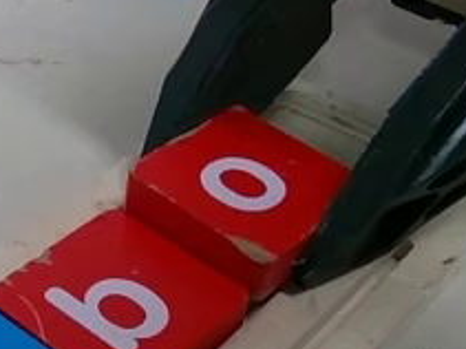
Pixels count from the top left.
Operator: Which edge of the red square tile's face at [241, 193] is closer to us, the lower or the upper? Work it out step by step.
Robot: Normal (right, down, forward): (0.17, -0.77, -0.61)
Result: the lower edge
